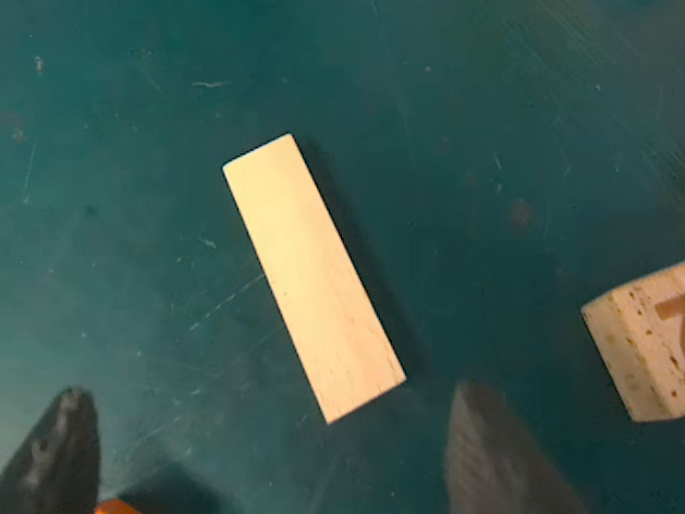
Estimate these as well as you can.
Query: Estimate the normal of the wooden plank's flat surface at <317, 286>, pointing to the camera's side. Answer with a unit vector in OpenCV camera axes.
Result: (0.04, -0.23, -0.97)
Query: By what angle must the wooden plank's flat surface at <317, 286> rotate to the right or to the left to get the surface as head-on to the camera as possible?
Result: Turn it 1 degree to the left
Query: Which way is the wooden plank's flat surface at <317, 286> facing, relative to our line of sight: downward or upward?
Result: Upward
